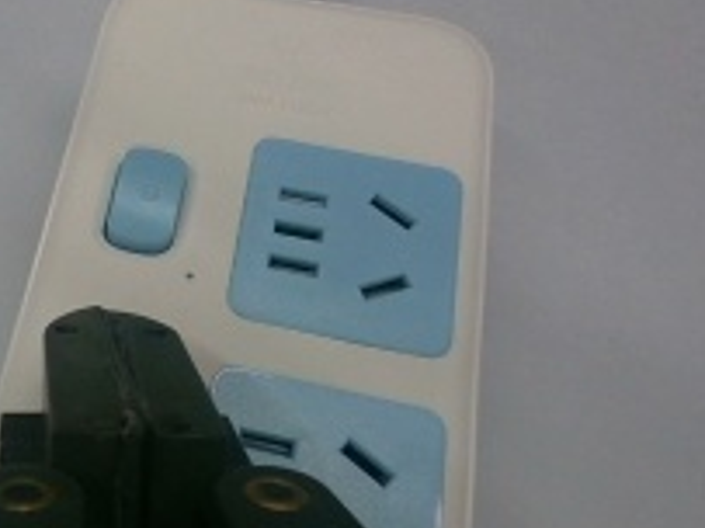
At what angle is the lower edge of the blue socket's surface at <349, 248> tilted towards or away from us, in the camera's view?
towards us by 28 deg
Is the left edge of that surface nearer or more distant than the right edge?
nearer
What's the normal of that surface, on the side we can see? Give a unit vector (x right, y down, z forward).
(0.30, -0.44, -0.85)
